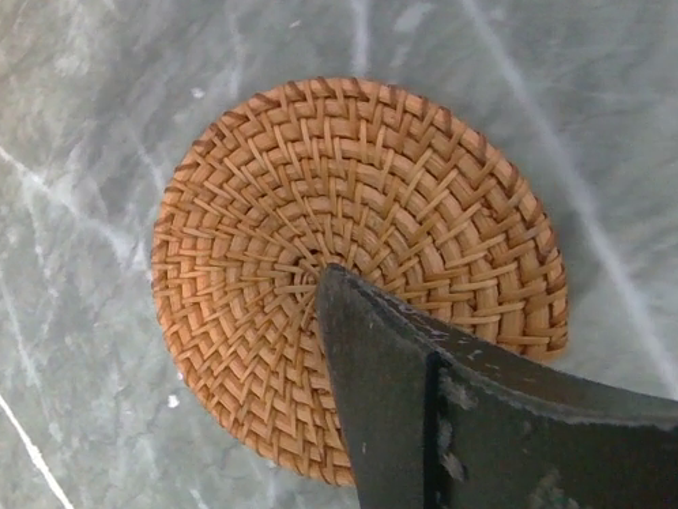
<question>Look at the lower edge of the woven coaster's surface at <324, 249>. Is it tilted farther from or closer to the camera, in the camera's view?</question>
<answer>farther from the camera</answer>
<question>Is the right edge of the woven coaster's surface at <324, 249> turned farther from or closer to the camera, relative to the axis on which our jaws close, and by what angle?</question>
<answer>31° closer to the camera</answer>
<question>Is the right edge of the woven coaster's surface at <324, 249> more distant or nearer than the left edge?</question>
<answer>nearer</answer>
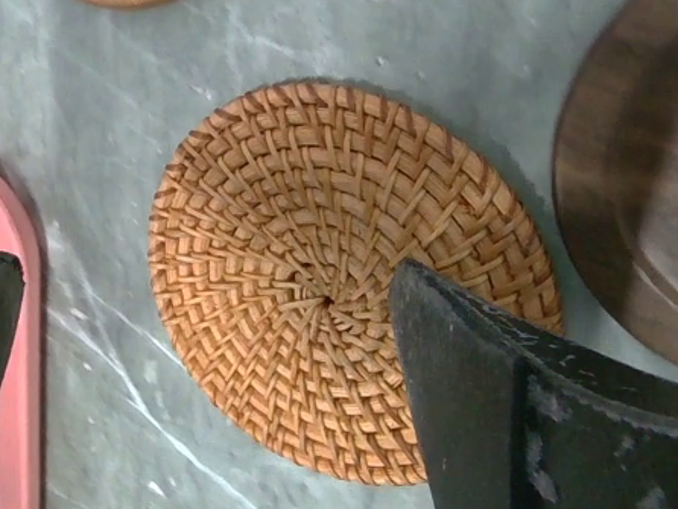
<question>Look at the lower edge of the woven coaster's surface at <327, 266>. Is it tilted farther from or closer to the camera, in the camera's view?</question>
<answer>farther from the camera</answer>
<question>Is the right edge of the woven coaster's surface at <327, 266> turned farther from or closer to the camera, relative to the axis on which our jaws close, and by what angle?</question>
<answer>31° closer to the camera</answer>
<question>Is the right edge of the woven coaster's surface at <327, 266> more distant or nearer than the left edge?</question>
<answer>nearer</answer>
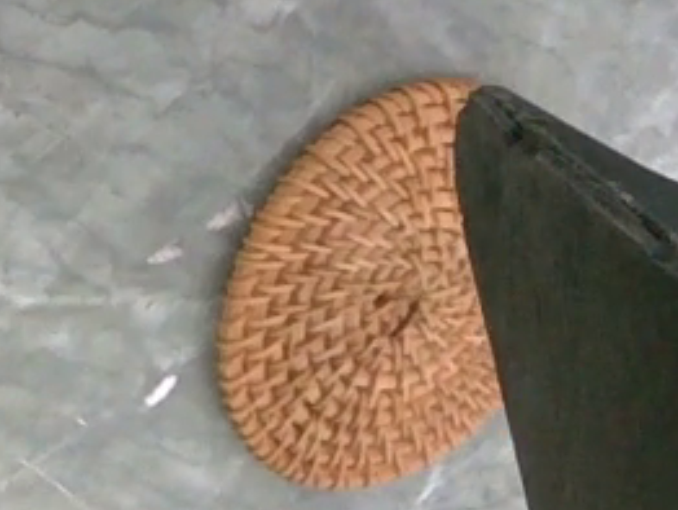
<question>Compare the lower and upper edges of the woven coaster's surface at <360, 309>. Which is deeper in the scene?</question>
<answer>the lower edge</answer>
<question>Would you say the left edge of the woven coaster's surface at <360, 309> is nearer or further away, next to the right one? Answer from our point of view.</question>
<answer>nearer</answer>
